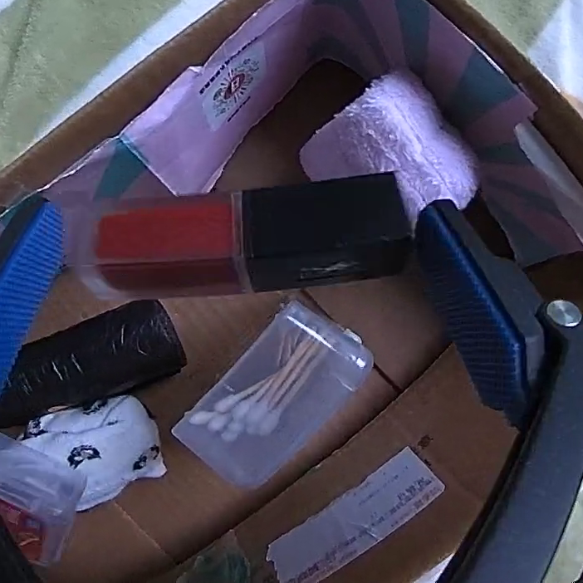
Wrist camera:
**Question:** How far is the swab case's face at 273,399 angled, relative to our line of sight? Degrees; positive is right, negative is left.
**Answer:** -7

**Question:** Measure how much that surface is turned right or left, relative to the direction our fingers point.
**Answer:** Left by 14°

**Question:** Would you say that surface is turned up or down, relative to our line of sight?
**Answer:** Down

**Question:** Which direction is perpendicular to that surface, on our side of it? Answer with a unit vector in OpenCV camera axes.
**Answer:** (-0.08, 0.10, -0.99)

